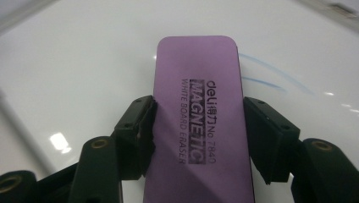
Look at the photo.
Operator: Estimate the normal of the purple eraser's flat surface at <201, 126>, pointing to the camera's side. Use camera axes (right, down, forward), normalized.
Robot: [-0.05, -0.37, -0.93]
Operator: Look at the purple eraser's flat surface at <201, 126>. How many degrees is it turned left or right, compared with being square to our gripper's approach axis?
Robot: 4° left
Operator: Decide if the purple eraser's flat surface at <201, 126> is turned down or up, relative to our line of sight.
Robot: up
